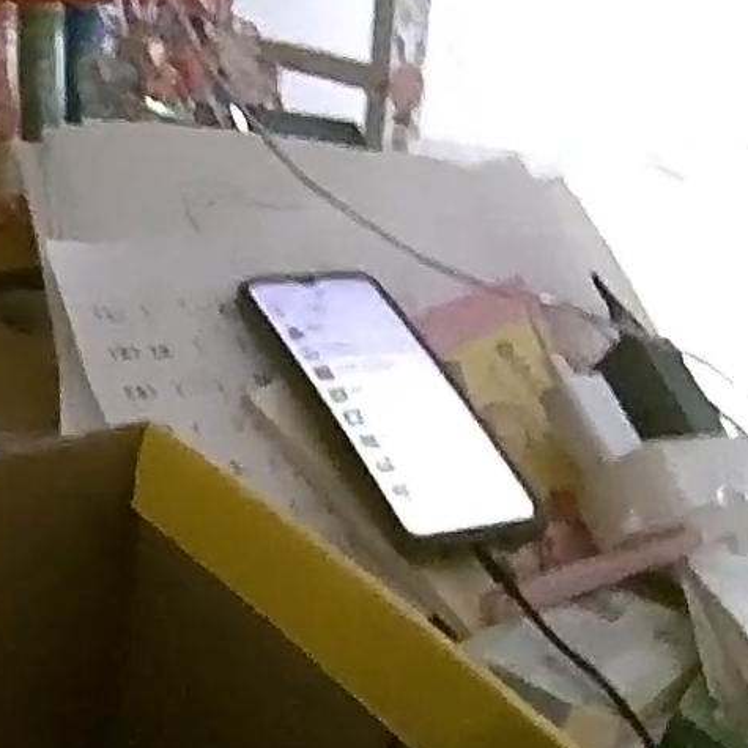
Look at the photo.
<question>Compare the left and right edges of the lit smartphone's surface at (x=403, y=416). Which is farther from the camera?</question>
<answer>right</answer>
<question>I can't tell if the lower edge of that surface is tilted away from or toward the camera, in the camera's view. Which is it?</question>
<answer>toward</answer>
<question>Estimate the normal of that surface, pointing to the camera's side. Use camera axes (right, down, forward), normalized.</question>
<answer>x=0.31, y=-0.74, z=-0.60</answer>
